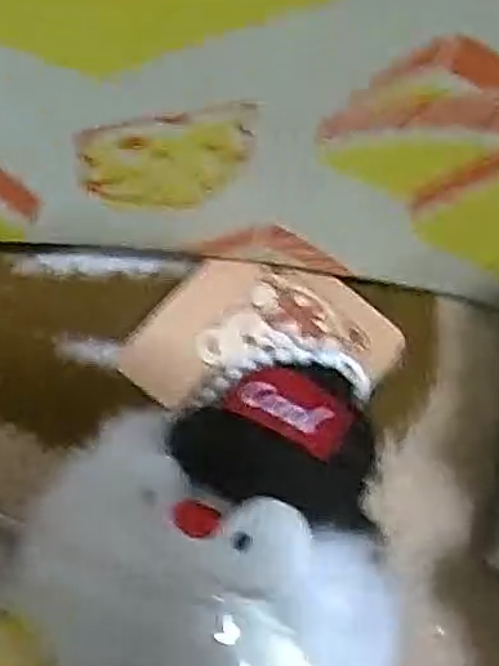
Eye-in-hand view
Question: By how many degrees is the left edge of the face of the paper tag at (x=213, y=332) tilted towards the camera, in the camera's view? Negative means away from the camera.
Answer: 11

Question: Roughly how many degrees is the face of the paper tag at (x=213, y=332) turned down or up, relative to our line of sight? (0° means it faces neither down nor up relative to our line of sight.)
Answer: Up by 25 deg

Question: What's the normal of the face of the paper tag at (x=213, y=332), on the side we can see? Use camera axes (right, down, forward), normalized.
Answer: (0.22, -0.42, -0.88)

